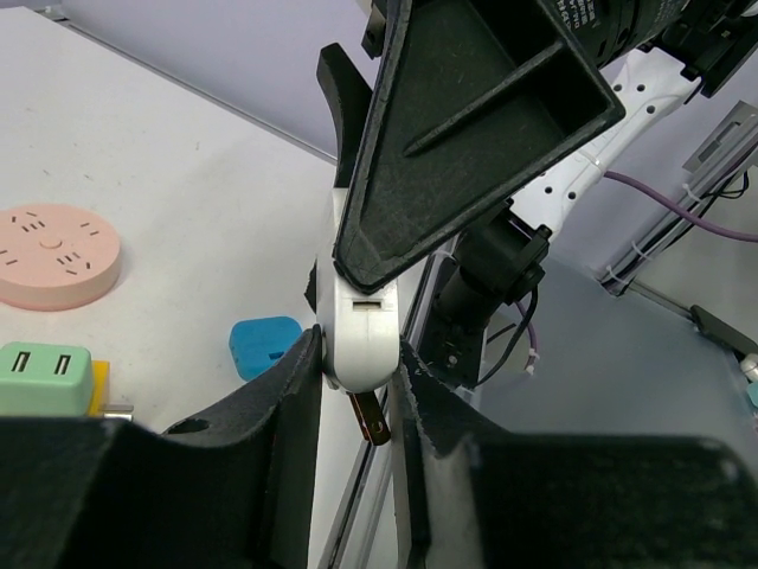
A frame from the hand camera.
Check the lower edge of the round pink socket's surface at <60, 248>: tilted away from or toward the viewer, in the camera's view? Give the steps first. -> Normal (right, down, forward): [0.38, -0.67, -0.63]
Result: toward the viewer
